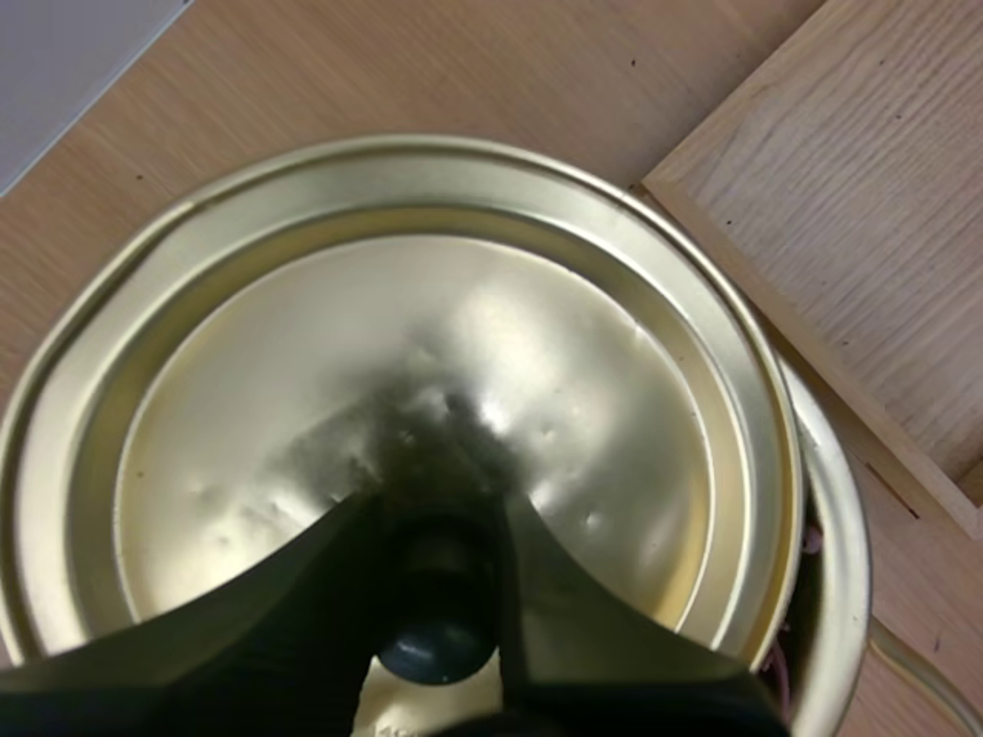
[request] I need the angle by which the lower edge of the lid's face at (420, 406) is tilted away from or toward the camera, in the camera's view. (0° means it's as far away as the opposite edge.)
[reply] 8 degrees away from the camera
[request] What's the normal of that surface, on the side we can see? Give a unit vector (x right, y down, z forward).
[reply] (0.04, 0.08, -1.00)
